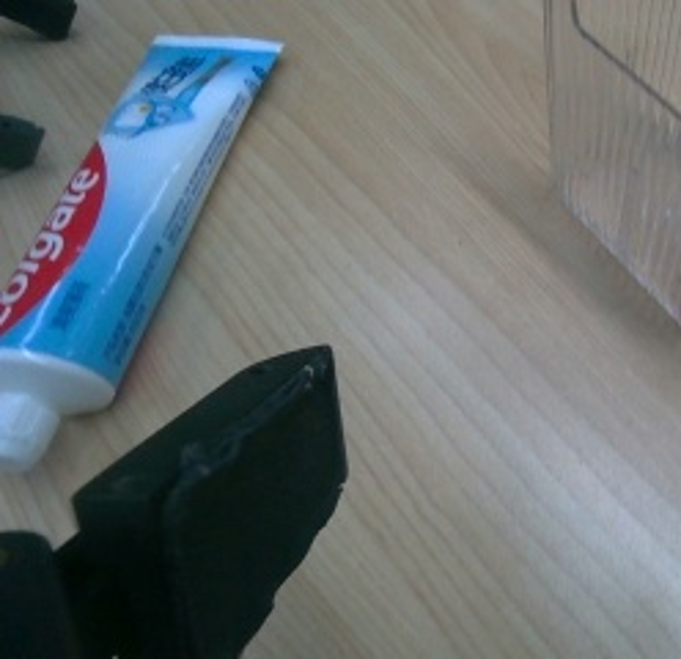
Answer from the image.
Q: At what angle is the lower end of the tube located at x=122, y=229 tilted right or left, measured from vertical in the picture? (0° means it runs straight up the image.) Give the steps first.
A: Ends: lower x=5, y=468; upper x=227, y=12
Result: left by 26 degrees
